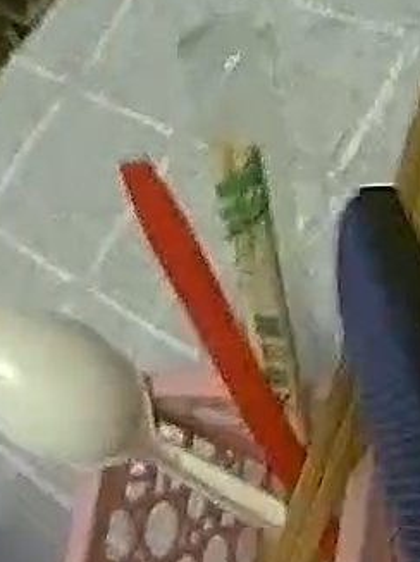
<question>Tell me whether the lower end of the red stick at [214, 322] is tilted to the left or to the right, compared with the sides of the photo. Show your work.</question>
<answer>Ends: lower [299, 483]; upper [131, 159]
Result: to the right</answer>
